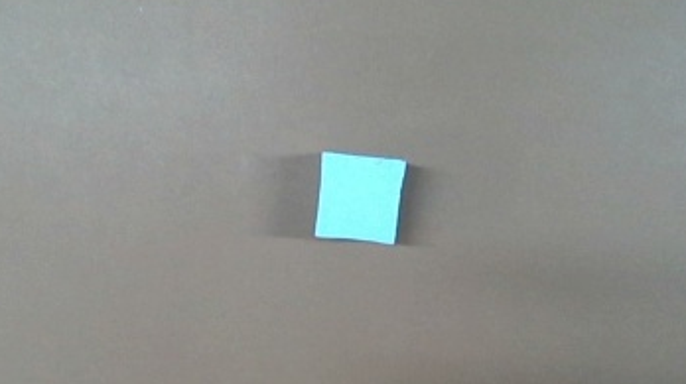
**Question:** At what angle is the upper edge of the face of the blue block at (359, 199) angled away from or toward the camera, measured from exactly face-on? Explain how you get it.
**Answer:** Normal (right, down, forward): (0.00, 0.05, -1.00)
Result: Toward by 3 degrees

